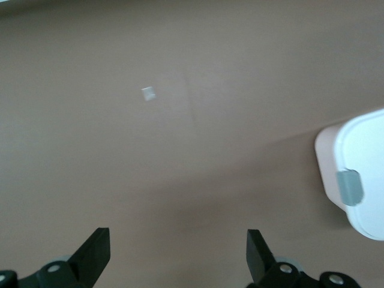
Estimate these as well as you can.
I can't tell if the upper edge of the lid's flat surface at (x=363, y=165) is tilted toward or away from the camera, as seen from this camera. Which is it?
toward
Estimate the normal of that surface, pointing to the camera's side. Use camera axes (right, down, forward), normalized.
x=-0.07, y=0.12, z=-0.99
